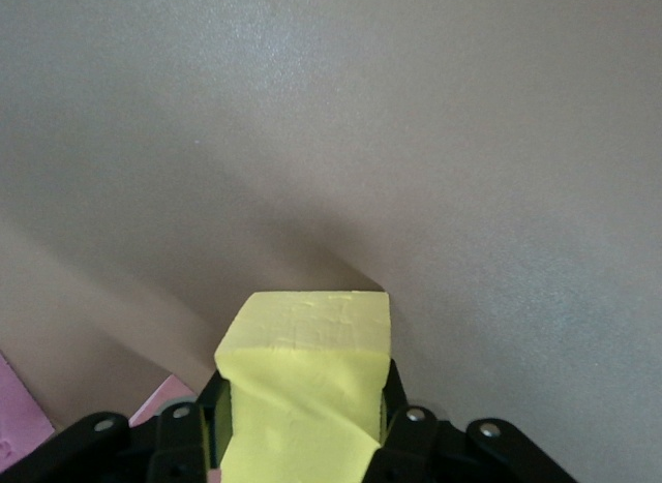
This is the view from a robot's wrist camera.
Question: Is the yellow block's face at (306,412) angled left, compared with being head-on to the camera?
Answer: yes

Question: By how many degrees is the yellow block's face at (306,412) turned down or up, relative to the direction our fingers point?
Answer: down by 3 degrees

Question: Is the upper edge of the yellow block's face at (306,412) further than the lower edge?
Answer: no

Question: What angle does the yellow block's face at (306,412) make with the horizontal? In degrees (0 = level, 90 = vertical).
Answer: 4 degrees

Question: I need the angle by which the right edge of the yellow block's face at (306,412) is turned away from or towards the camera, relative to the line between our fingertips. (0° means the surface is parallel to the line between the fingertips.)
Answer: towards by 4 degrees

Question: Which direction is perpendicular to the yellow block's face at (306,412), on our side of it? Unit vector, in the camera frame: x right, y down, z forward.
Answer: [-0.08, 0.14, -0.99]

